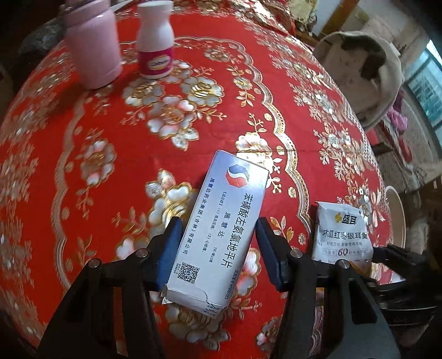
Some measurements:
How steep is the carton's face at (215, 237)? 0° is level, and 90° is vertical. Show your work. Normal (right, down, forward): x=0.14, y=-0.44, z=-0.89
Up: x=0.21, y=-0.34, z=-0.92
Result: 8 deg
